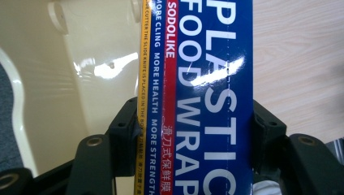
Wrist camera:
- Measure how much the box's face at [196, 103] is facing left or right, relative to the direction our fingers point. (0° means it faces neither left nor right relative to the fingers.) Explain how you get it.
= Normal (right, down, forward): (0.06, -0.08, -0.99)
Fingers: (0.00, -0.32, 0.95)
Result: 4 degrees right
